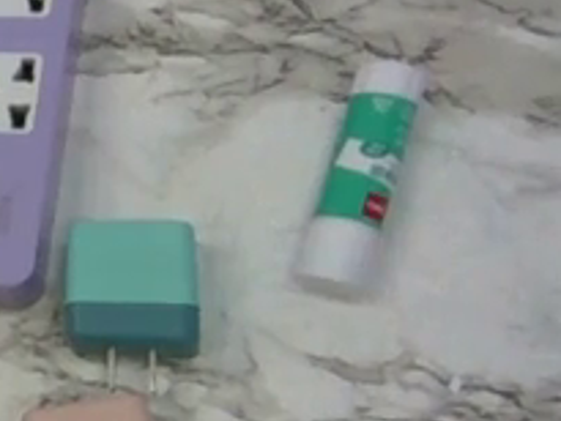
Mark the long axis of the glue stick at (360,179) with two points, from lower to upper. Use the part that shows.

(328,293) and (393,62)

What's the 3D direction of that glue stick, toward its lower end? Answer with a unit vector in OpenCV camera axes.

x=-0.23, y=0.93, z=-0.29

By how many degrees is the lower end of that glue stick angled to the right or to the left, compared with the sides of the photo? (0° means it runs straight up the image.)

Left by 16 deg.

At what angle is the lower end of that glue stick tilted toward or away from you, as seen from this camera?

Toward by 19 deg.

